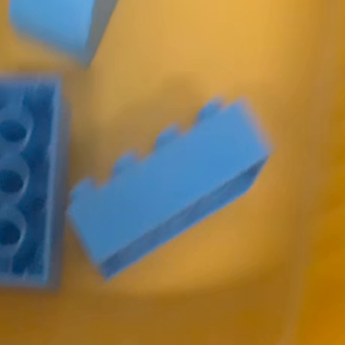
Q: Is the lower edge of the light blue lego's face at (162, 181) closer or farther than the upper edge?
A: closer
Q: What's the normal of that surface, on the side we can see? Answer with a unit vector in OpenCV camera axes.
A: x=0.02, y=-0.35, z=-0.94
